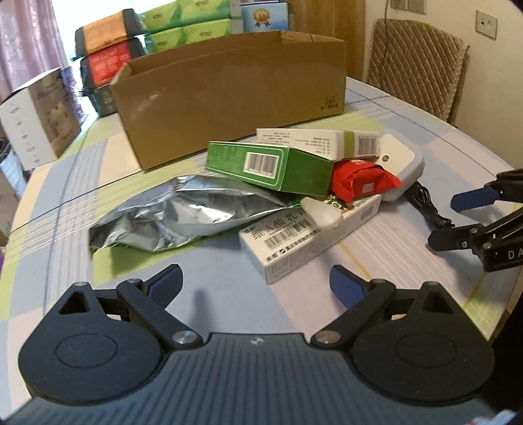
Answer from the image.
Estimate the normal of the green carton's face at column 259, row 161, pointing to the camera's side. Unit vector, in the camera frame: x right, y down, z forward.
[-0.75, -0.04, -0.66]

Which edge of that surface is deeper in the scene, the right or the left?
Left.

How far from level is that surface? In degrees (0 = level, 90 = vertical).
56°.

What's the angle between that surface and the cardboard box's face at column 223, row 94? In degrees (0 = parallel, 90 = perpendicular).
85°.

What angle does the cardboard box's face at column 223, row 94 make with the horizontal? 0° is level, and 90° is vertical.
88°.

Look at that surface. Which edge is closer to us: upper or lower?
Upper.

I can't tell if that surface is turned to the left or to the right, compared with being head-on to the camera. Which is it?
Right.

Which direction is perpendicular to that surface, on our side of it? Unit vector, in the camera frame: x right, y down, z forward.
[0.41, 0.66, -0.63]

